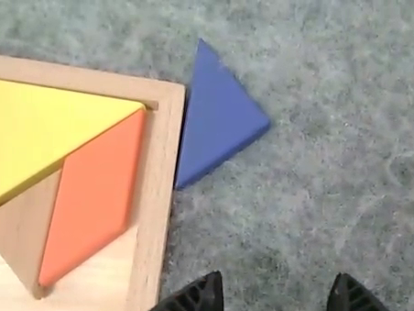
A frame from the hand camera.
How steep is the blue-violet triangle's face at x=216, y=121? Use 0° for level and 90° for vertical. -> 2 degrees
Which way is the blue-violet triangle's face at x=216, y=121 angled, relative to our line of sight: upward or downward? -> up
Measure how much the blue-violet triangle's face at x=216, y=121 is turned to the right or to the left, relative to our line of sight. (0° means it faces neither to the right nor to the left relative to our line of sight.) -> right by 2 degrees
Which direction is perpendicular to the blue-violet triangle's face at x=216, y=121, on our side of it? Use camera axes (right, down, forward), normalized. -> (0.01, -0.36, -0.93)
